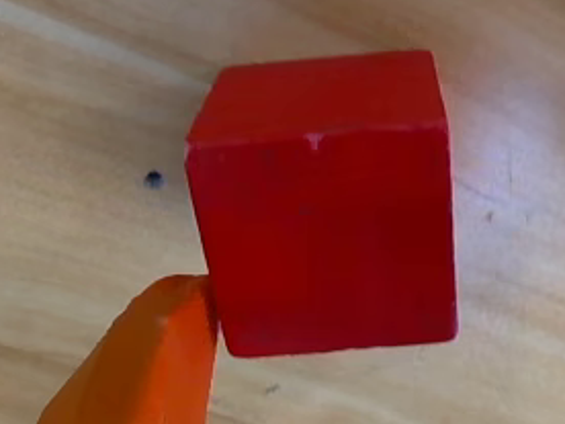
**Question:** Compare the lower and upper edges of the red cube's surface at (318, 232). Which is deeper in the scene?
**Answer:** The lower edge

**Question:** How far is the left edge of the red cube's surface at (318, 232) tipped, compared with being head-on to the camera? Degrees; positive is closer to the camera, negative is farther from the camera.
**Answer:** -3

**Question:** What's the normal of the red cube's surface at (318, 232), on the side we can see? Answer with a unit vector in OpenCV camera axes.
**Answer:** [-0.09, 0.45, -0.89]

